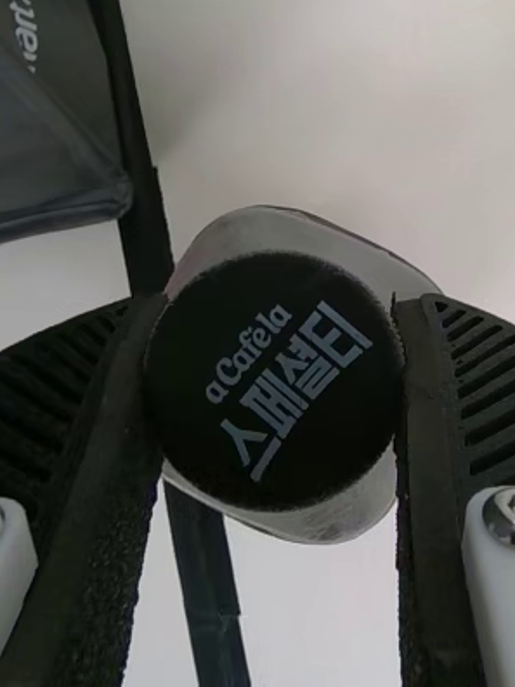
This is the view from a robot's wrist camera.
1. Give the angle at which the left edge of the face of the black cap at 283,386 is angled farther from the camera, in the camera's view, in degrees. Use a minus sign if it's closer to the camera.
5
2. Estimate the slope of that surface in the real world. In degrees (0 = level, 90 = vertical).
12°
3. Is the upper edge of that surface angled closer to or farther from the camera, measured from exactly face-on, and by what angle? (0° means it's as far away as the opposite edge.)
Closer to the camera by 9°
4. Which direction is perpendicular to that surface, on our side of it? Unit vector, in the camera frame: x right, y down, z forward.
(-0.13, 0.10, -0.99)
